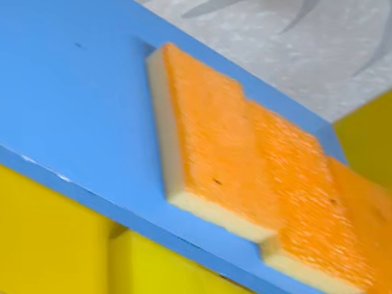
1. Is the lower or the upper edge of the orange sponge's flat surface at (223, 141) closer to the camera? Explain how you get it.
Normal (right, down, forward): x=0.69, y=-0.53, z=-0.50
Result: The lower edge.
